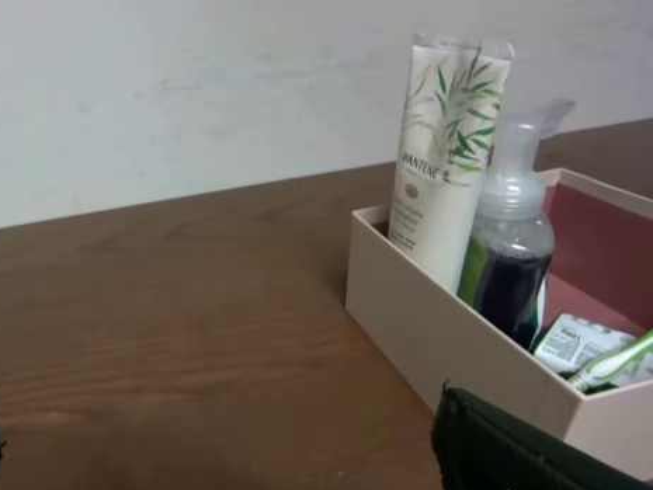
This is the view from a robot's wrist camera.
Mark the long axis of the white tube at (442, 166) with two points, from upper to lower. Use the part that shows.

(467, 33) and (419, 285)

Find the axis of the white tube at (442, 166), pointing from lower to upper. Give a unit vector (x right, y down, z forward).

[0.07, -0.90, -0.44]

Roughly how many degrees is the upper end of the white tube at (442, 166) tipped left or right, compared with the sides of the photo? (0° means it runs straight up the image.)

11° right.

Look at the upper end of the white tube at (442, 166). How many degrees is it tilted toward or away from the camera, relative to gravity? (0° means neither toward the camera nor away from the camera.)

5° away.

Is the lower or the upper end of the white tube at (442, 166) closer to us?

Upper.

